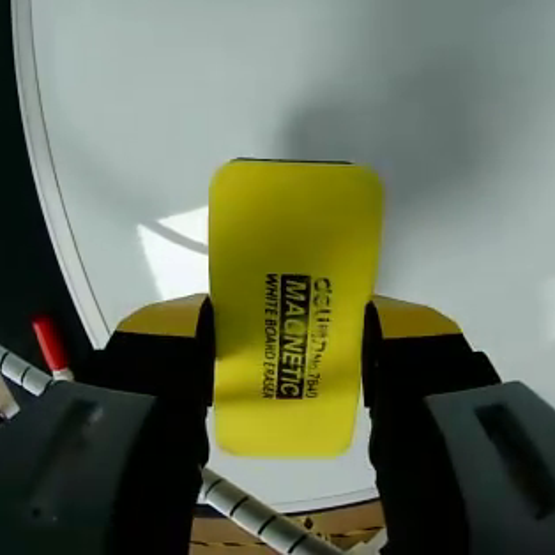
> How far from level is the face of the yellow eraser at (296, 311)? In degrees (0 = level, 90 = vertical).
5 deg
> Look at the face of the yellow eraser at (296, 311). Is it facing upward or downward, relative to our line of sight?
downward
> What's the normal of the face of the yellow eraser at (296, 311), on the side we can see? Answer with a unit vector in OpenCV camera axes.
[-0.02, 0.29, -0.96]
